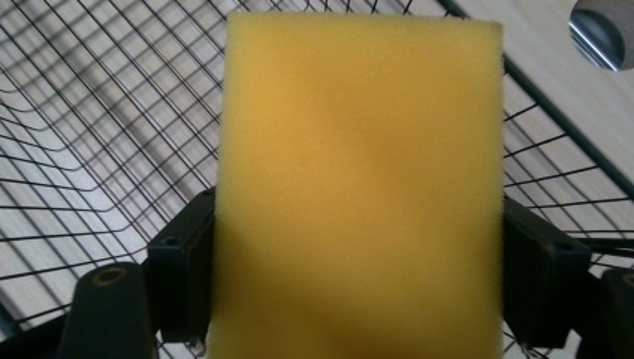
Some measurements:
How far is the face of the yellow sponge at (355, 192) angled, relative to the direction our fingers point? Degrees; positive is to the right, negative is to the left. 0
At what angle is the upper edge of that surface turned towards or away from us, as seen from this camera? 3 deg towards
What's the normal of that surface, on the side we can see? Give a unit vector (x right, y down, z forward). [0.00, 0.02, -1.00]
